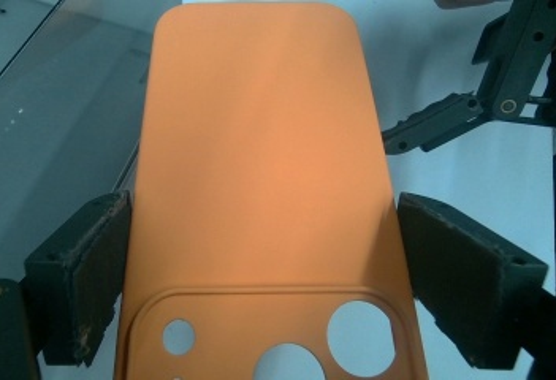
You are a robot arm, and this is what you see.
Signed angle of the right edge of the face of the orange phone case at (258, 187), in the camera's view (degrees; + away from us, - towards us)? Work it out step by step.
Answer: Normal (right, down, forward): x=0.13, y=-0.40, z=-0.91
Result: 5
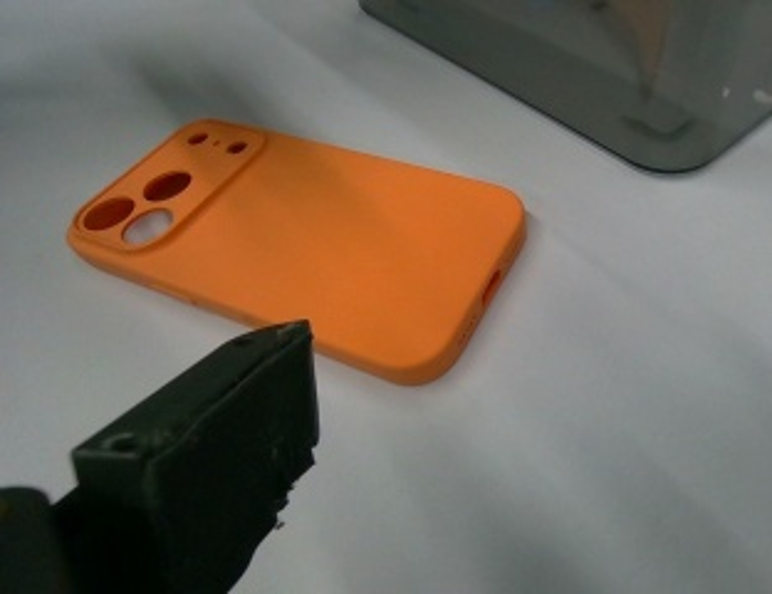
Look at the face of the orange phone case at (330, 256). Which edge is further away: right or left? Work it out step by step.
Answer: Normal (right, down, forward): x=-0.27, y=-0.59, z=-0.76
Result: left
